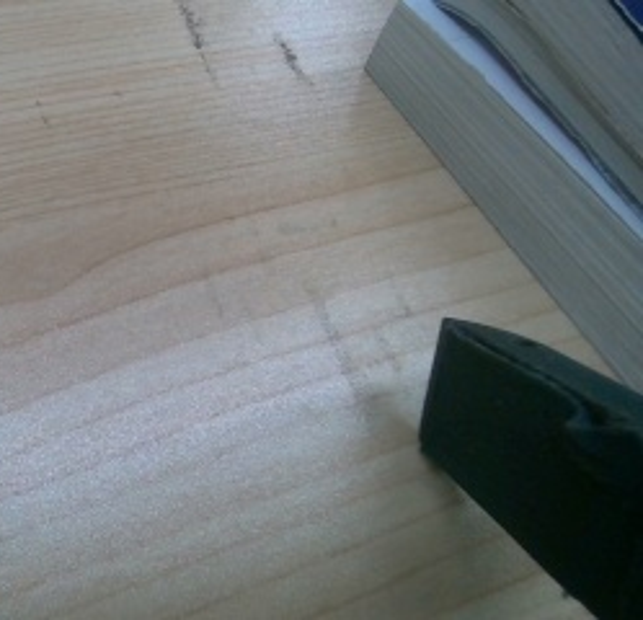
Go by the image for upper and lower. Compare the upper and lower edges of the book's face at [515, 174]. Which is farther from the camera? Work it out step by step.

Normal (right, down, forward): [-0.80, 0.29, -0.52]
Result: lower

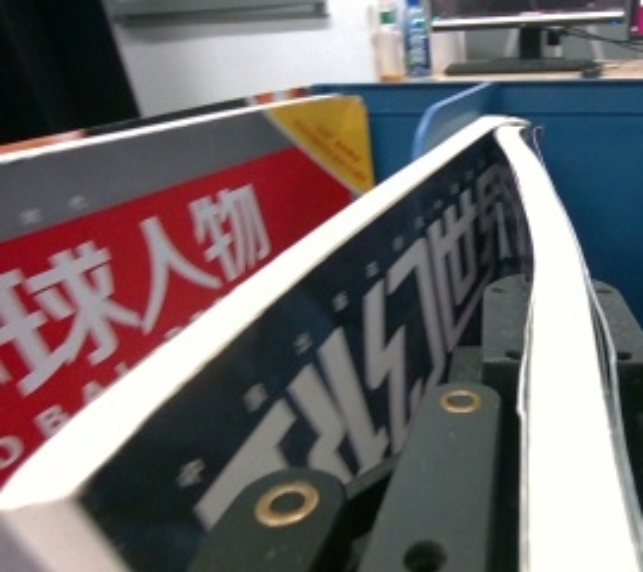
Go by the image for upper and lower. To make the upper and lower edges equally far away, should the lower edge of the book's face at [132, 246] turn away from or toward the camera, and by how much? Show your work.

Normal (right, down, forward): [0.83, -0.04, -0.55]
Result: turn it away from the camera by 6 degrees

